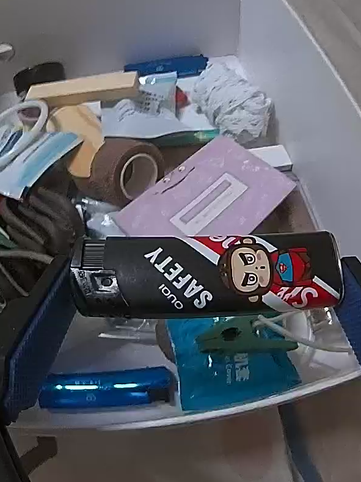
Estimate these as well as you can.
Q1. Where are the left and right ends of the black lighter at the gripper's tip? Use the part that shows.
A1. (71, 281) and (341, 264)

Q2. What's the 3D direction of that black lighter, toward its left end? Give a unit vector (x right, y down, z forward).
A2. x=-1.00, y=0.06, z=0.05

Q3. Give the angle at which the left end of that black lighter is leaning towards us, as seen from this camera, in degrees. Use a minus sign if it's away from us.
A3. 0

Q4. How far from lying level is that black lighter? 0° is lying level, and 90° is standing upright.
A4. 1°

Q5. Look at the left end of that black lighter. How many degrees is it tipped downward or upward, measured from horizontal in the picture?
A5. 4° down

